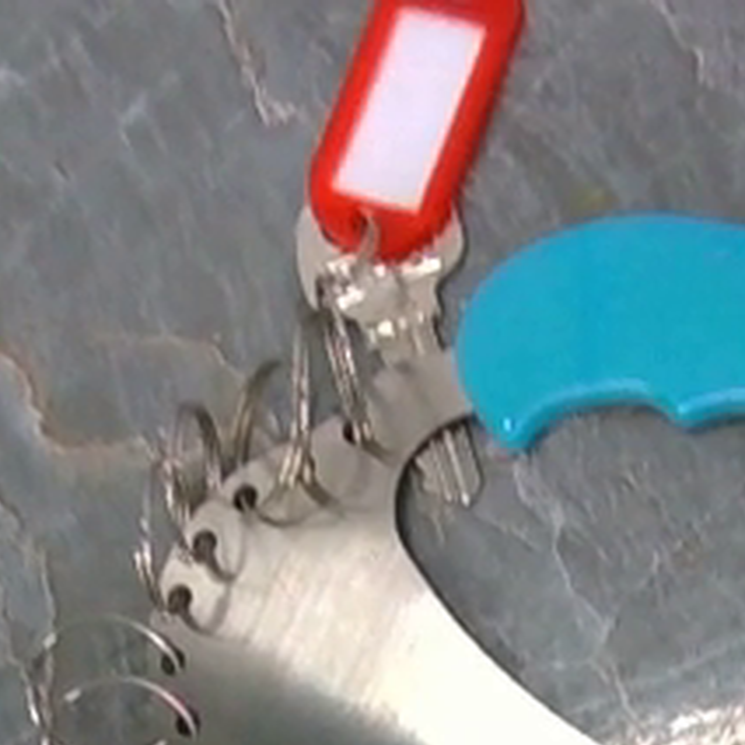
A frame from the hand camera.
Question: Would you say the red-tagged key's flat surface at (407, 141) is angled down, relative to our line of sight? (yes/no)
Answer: no

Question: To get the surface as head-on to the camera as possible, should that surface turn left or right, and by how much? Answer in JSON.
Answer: {"turn": "right", "degrees": 17}

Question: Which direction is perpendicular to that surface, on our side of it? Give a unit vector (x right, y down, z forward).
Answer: [-0.28, -0.41, -0.87]

